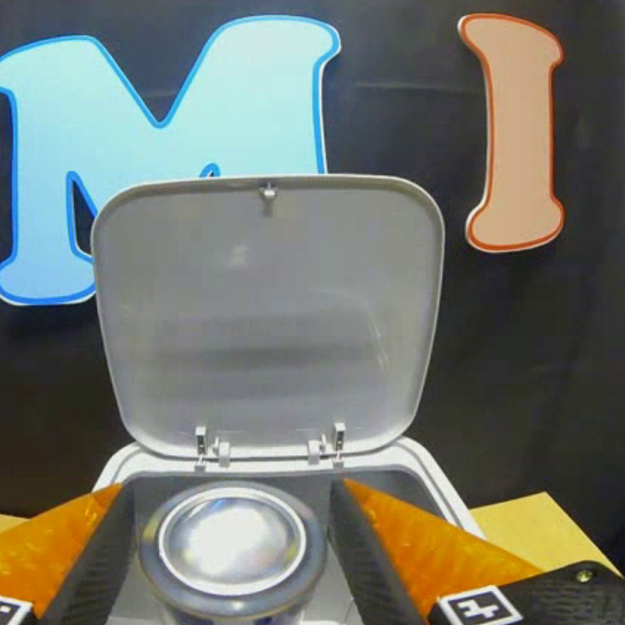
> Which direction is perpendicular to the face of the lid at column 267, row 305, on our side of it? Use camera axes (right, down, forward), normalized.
[0.08, 0.42, -0.90]
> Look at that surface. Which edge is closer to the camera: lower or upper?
the upper edge
